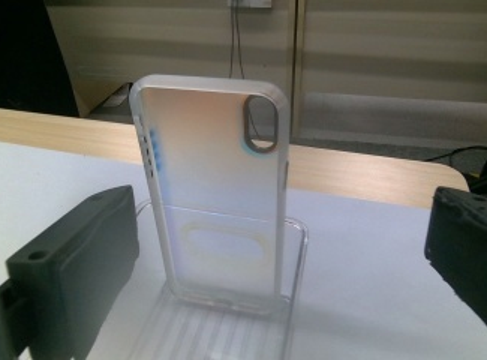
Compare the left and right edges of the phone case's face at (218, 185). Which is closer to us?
right
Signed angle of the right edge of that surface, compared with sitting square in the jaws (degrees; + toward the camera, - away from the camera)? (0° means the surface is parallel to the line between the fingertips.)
10
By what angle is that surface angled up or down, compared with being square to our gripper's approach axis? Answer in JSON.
{"direction": "down", "degrees": 19}
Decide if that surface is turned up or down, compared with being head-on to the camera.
down
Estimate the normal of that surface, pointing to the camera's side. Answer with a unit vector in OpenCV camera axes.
(-0.20, 0.59, -0.78)
